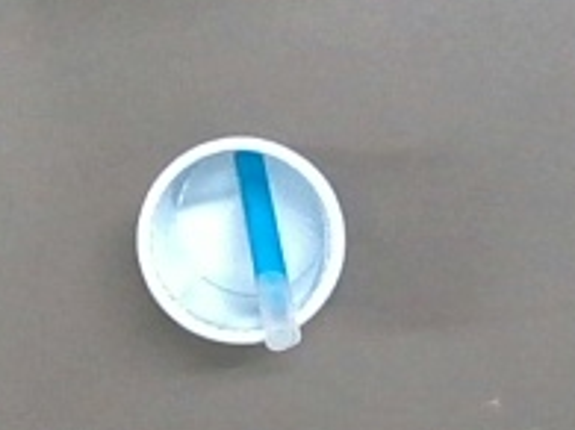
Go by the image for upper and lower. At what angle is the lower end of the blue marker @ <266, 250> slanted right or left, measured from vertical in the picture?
Right by 10°.
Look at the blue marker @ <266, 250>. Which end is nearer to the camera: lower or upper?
Lower.
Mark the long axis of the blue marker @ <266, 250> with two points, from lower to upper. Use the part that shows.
<284, 349> and <248, 149>
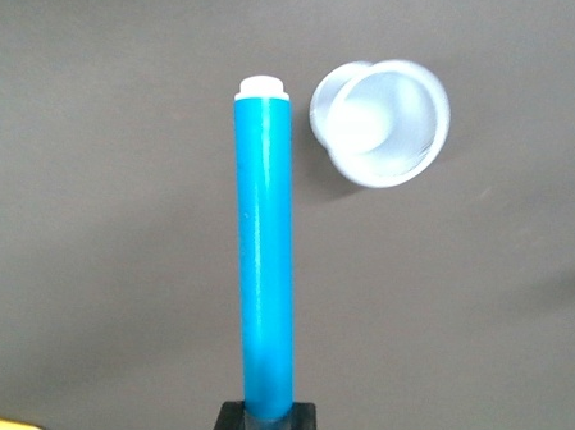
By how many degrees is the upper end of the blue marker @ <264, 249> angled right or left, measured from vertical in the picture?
Left by 1°.
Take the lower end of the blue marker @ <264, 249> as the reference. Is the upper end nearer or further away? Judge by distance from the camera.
Nearer.
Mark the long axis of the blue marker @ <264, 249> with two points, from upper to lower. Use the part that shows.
<260, 76> and <269, 419>
